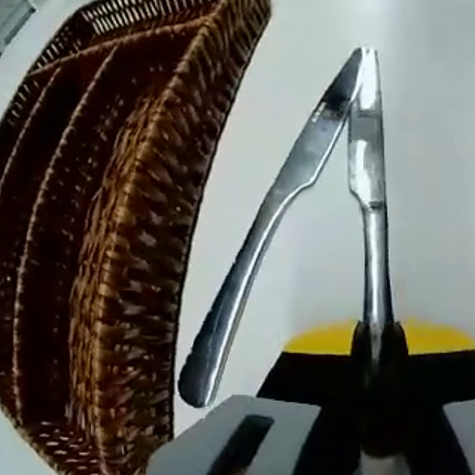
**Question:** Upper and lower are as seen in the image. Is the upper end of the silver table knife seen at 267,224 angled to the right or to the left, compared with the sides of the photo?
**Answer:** to the right

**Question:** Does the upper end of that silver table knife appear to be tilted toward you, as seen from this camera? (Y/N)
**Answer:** N

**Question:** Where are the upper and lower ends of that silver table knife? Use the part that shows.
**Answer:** 367,53 and 187,403

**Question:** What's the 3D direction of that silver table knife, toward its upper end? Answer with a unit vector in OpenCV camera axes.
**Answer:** (0.48, -0.88, 0.07)

